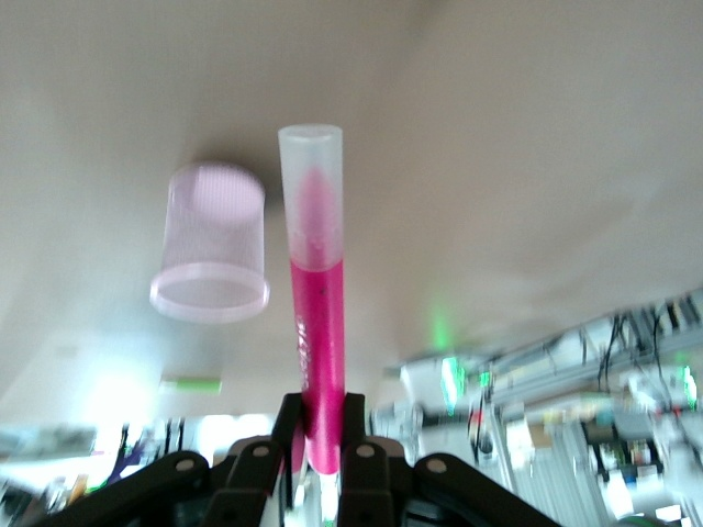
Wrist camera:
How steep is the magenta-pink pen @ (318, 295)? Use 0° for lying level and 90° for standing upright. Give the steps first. Ends: lower (328, 474); upper (309, 124)
Axis, upper to lower (right, down, forward): x=0.00, y=0.87, z=0.50
Up: x=0.09, y=0.88, z=-0.47
Result: 32 deg
